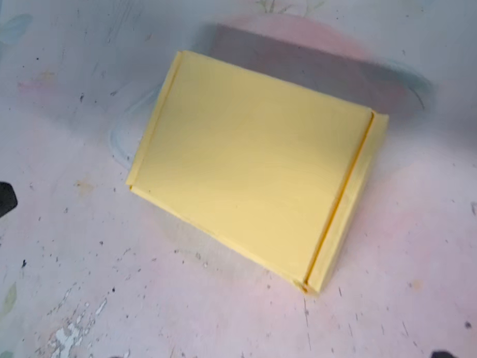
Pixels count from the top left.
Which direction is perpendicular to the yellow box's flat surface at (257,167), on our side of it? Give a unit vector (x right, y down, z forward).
[-0.44, -0.16, -0.88]
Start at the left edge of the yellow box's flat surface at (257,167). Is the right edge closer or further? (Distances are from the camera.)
Closer.
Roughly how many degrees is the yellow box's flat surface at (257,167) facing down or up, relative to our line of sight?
12° up.
